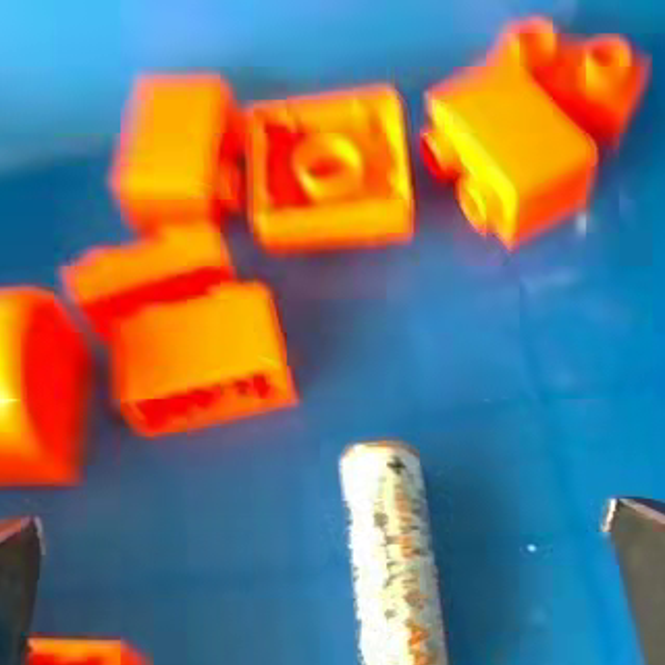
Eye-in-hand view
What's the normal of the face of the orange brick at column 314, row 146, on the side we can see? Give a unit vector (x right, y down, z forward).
(-0.05, -0.29, -0.96)
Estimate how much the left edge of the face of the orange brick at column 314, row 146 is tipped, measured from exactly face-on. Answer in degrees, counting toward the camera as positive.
-5
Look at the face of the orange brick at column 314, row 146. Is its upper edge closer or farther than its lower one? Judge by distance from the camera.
farther
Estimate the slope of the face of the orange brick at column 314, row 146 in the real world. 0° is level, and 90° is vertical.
14 degrees
